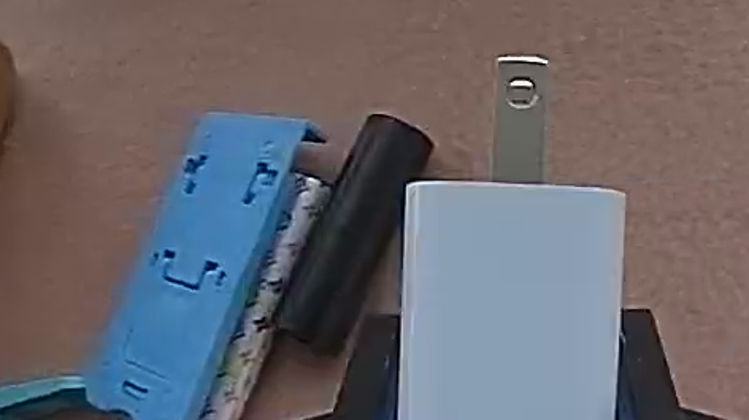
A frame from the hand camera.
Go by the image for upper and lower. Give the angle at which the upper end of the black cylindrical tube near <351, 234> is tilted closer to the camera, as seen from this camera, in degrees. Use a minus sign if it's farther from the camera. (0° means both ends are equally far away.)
-8

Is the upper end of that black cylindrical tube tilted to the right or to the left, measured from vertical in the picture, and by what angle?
23 degrees right

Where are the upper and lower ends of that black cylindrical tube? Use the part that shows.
<401, 119> and <302, 349>

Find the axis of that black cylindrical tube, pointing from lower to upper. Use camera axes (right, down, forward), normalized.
(0.39, -0.90, 0.18)

